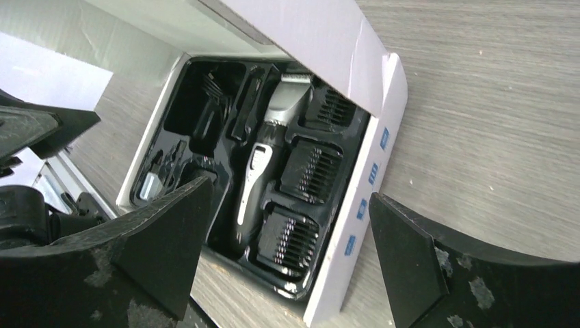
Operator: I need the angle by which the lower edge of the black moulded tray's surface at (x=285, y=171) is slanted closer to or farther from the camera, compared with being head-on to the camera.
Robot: 19 deg closer.
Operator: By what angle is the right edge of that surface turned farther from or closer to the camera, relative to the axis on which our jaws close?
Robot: 31 deg closer.
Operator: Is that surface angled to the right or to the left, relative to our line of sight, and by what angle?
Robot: 33 deg left.
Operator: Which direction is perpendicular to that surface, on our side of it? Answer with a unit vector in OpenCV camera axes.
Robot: (-0.51, -0.29, -0.81)
